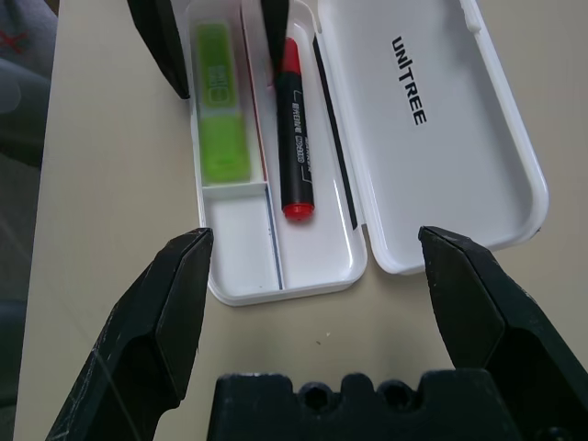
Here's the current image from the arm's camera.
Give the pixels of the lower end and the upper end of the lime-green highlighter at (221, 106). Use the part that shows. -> (228, 182) and (212, 21)
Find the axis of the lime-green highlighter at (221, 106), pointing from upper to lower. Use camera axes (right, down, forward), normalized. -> x=0.15, y=0.95, z=-0.27
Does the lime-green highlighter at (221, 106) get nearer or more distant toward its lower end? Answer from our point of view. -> nearer
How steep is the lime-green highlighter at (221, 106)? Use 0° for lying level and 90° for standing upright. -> 1 degree
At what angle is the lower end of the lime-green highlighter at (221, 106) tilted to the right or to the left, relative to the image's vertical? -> to the right by 6 degrees
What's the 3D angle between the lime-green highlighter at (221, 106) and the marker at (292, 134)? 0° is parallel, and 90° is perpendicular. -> 6 degrees
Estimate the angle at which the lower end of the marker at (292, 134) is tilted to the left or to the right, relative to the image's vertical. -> to the right by 3 degrees
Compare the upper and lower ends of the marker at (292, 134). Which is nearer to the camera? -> the lower end
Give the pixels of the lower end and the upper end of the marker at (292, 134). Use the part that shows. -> (297, 221) and (287, 38)
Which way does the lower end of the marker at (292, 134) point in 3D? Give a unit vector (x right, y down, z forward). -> x=0.05, y=0.95, z=-0.32
